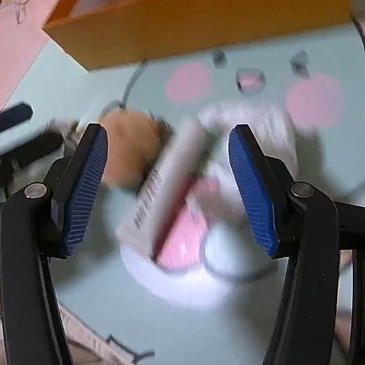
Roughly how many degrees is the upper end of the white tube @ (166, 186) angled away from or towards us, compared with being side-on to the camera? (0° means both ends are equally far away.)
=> 0 degrees
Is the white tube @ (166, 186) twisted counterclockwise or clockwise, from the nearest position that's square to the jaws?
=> CW
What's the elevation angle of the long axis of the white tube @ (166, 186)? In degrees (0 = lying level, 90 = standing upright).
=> 3 degrees
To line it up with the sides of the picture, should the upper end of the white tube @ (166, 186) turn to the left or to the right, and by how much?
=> turn it left by 28 degrees
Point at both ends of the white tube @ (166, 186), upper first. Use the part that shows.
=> (200, 120) and (131, 249)
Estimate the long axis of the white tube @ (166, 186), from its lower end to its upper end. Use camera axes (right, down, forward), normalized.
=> x=0.44, y=-0.90, z=0.03
